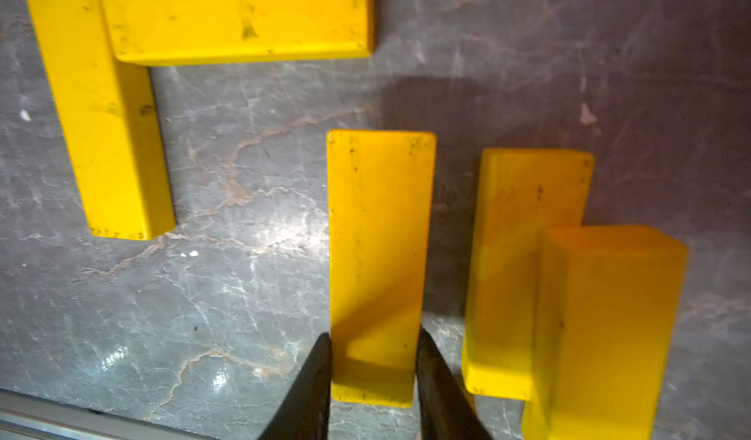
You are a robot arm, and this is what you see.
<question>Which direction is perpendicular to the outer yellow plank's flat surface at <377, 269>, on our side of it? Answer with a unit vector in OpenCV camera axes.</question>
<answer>(-0.04, 0.30, -0.95)</answer>
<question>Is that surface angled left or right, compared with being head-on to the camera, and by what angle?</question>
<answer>left by 2 deg</answer>
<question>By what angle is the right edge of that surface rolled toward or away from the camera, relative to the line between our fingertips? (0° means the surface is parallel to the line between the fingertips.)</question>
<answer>toward by 3 deg</answer>
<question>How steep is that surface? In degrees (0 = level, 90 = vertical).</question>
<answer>5 deg</answer>
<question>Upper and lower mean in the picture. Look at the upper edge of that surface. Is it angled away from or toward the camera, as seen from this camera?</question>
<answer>toward</answer>
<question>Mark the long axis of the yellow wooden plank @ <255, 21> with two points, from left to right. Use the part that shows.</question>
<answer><102, 25> and <373, 17></answer>
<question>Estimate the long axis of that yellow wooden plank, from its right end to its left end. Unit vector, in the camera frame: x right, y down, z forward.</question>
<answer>(-0.99, -0.08, 0.12)</answer>
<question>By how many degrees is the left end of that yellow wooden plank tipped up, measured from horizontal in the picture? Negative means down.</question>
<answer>-2</answer>
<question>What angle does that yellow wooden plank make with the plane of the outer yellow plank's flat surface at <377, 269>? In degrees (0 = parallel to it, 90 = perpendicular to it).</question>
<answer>6 deg</answer>
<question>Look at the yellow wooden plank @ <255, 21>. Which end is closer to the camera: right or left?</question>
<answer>right</answer>
